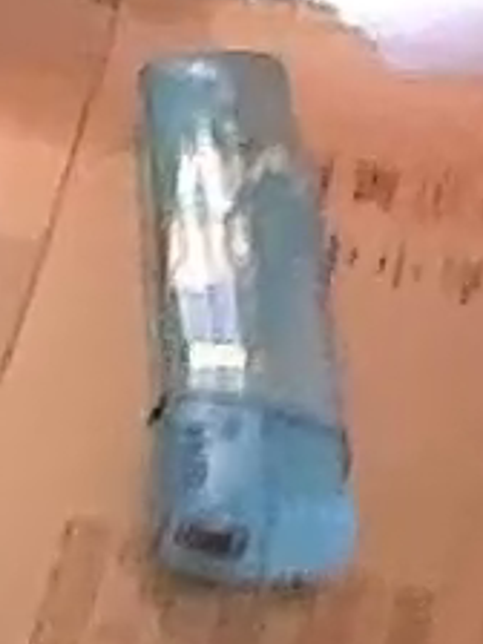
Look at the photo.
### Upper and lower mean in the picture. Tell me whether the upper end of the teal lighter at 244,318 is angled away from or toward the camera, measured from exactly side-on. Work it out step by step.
Ends: upper 221,49; lower 257,588
Axis, lower to upper (right, down, forward): x=-0.06, y=-0.74, z=0.67
Result: Away.

